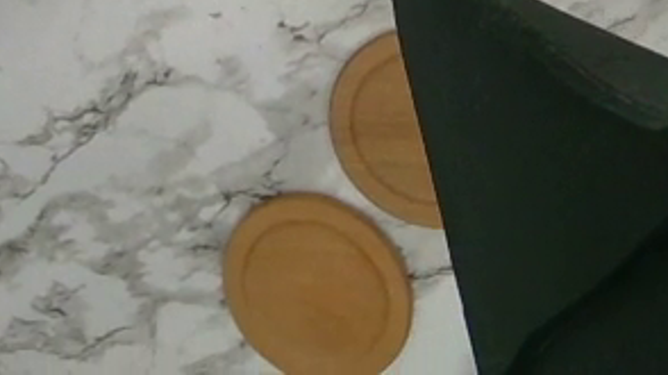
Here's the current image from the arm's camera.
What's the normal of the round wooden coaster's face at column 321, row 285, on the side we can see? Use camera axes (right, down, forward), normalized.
[-0.19, 0.38, -0.91]
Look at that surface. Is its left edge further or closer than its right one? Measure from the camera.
further
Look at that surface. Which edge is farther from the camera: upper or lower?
the lower edge
